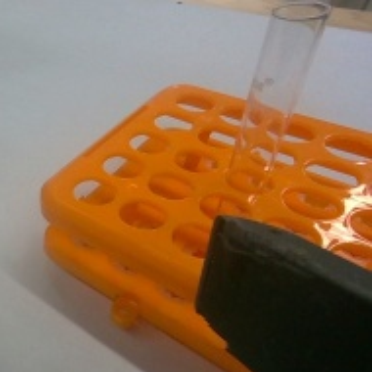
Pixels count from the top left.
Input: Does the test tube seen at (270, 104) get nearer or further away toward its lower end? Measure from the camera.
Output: further away
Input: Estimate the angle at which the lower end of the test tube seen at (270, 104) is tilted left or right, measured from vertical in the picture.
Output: left by 19°
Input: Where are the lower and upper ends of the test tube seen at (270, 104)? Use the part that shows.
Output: (242, 192) and (306, 2)
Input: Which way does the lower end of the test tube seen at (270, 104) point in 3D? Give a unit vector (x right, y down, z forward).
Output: [-0.12, 0.76, 0.64]
